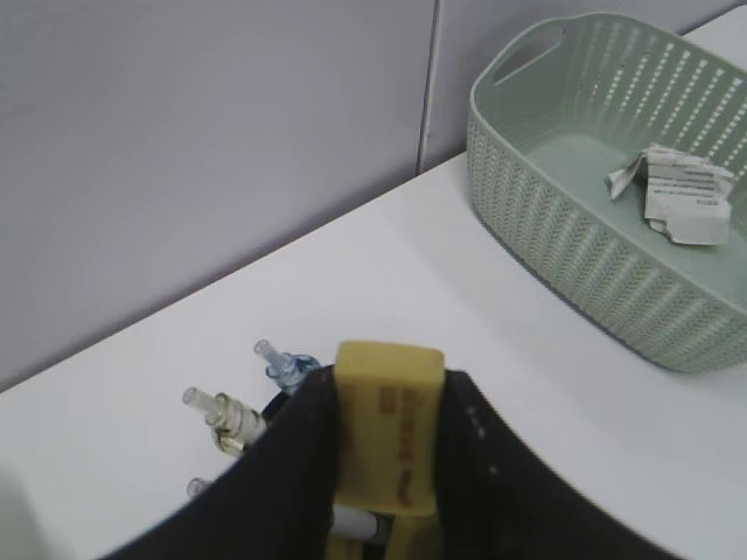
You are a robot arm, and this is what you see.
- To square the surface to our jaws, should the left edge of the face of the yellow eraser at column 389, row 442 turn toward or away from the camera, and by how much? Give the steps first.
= Normal (right, down, forward): [-0.06, 0.32, -0.94]
Line between the fingertips: [1.00, 0.01, 0.00]
Result: turn it 3 degrees toward the camera
